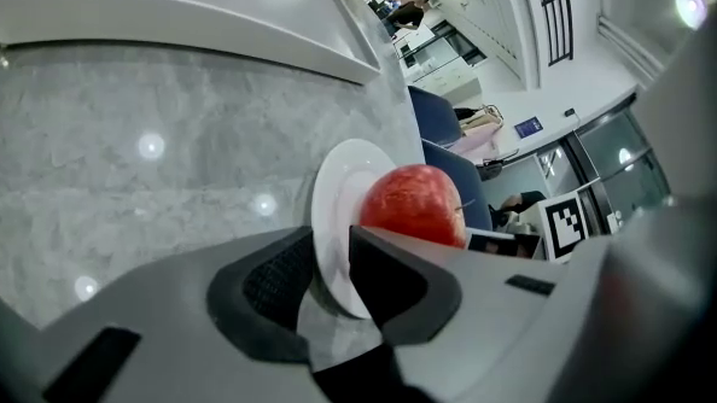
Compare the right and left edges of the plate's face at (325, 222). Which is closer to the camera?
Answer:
left
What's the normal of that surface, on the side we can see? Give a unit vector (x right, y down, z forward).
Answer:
[0.80, -0.19, -0.56]
